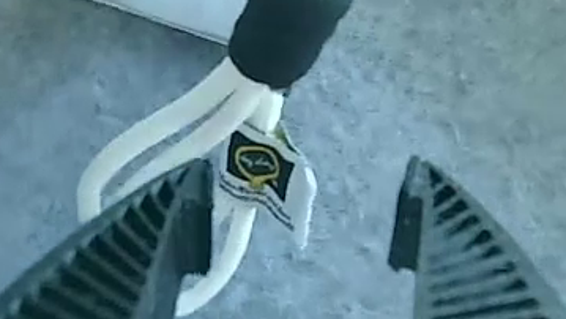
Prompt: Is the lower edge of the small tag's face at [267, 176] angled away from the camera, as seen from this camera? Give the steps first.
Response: Normal (right, down, forward): x=-0.34, y=0.66, z=-0.67
Result: yes

